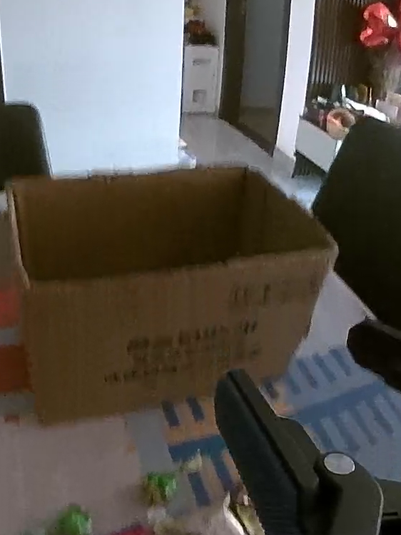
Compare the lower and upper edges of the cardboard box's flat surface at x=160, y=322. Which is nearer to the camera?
Upper.
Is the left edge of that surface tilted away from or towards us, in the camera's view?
Towards.
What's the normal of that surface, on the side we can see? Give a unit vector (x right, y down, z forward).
(0.37, 0.61, -0.70)
